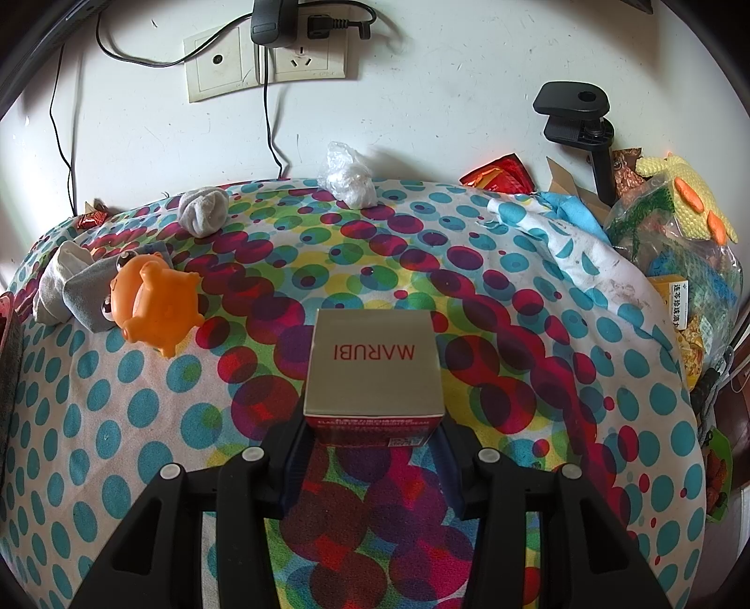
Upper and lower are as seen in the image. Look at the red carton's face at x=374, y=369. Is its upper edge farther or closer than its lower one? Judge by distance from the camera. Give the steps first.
Normal (right, down, forward): [0.00, -0.63, -0.77]
Result: farther
